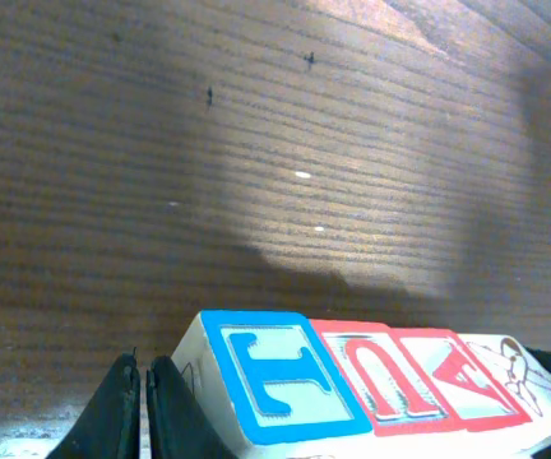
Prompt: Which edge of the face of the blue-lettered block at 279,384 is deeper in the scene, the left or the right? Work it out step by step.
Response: Normal (right, down, forward): x=0.49, y=-0.69, z=-0.53
Result: Right

